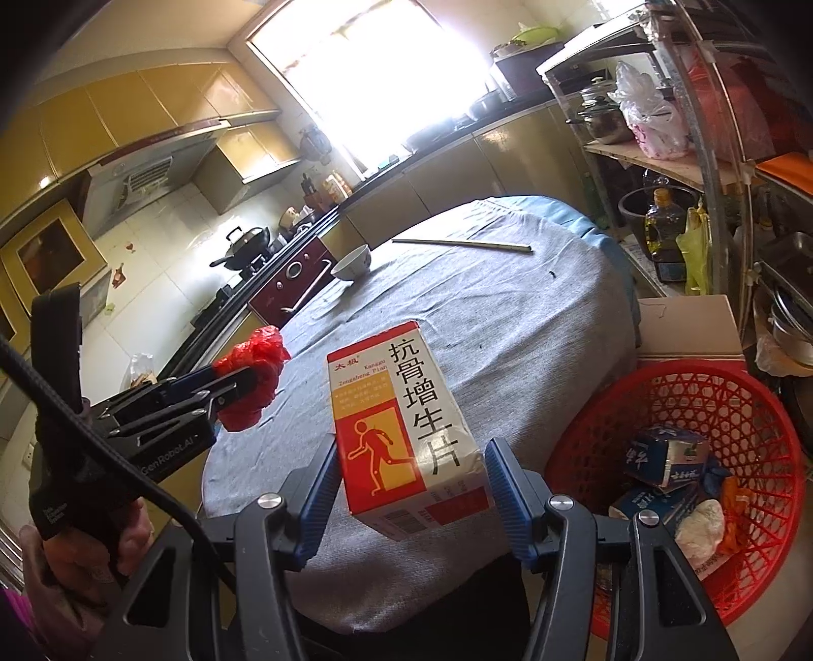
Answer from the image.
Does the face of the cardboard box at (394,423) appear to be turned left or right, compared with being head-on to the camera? left
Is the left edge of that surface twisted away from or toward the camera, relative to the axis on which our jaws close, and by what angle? away from the camera by 15 degrees
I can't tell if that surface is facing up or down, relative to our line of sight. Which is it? up
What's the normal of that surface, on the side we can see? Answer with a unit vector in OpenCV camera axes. x=-0.26, y=-0.72, z=-0.64
